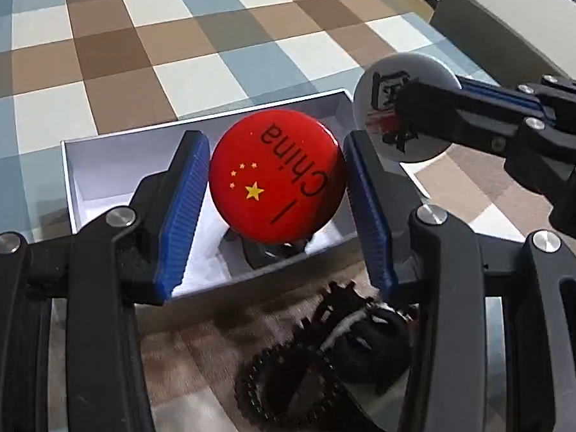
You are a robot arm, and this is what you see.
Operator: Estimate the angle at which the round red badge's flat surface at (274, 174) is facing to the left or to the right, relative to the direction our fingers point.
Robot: 14 degrees left
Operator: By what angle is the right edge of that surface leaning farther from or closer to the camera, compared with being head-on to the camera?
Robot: 10 degrees closer
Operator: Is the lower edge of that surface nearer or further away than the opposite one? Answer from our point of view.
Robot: nearer
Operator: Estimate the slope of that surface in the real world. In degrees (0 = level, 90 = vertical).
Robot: 32 degrees
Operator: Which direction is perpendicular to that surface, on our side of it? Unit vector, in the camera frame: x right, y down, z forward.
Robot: x=-0.13, y=-0.07, z=-0.99
